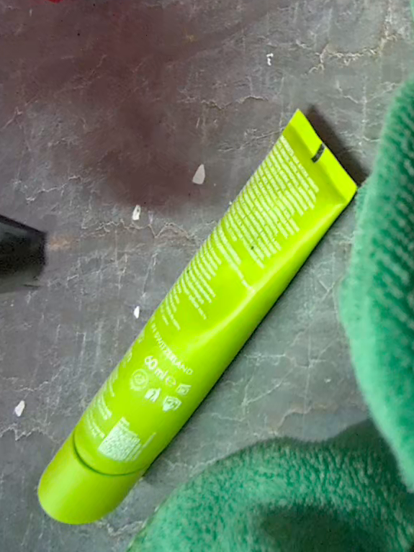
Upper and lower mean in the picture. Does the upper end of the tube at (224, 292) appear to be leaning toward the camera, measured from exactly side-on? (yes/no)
Yes.
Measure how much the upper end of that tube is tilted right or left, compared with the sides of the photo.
36 deg right.
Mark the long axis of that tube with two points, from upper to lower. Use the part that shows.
(337, 139) and (56, 520)
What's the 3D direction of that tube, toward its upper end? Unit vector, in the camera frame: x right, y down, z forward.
[0.46, -0.71, -0.53]
